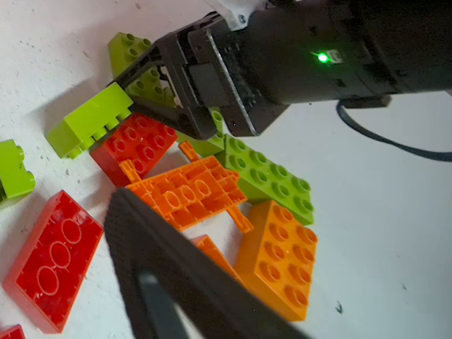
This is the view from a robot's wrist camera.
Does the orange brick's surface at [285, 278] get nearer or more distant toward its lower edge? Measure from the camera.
nearer
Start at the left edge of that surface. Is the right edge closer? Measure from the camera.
no
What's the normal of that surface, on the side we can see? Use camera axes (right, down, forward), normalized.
[0.64, -0.43, -0.64]
